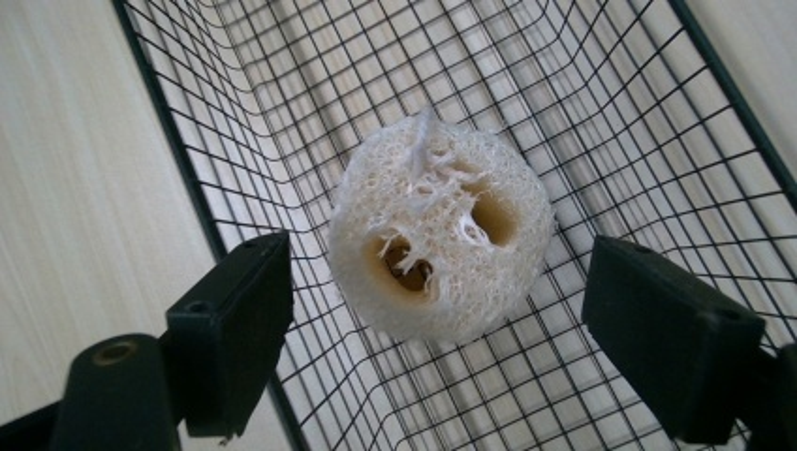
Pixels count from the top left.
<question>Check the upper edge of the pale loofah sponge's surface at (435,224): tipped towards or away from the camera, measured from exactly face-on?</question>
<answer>towards</answer>
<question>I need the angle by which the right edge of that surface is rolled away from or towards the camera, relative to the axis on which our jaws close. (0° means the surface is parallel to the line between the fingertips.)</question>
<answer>towards by 3 degrees</answer>
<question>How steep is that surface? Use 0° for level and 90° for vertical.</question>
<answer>13 degrees</answer>
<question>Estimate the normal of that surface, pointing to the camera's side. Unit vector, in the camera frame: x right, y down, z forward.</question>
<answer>[-0.05, 0.15, -0.99]</answer>
